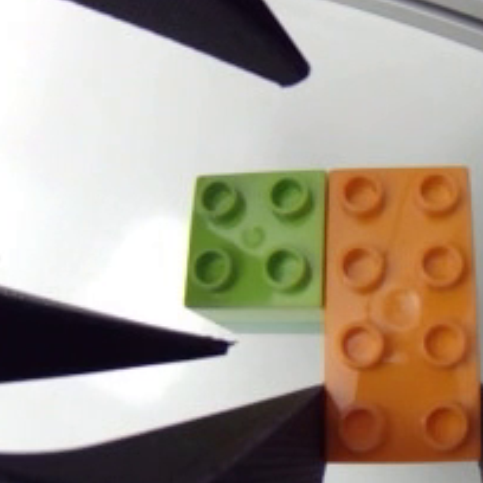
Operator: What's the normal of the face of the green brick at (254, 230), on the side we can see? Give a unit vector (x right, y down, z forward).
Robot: (-0.31, -0.31, -0.90)
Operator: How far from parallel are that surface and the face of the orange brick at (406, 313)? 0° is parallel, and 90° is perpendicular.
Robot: 1 degree
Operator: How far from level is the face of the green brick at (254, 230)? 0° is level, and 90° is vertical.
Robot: 4 degrees
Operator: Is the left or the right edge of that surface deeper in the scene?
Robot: the left edge
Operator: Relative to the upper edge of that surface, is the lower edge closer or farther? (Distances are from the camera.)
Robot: closer
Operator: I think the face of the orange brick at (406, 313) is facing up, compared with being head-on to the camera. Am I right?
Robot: yes
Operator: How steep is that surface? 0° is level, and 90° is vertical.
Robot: 4 degrees
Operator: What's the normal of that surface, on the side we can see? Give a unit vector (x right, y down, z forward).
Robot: (-0.32, -0.30, -0.90)
